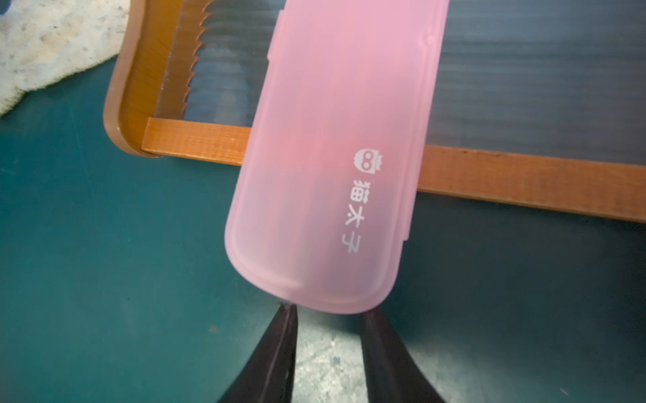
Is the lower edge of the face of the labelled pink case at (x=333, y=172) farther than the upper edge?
no
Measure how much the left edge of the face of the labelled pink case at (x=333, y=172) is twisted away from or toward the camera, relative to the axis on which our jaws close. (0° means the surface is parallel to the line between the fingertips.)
10° away from the camera
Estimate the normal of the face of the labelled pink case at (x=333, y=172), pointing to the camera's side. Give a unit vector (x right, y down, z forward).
(-0.17, -0.20, -0.97)
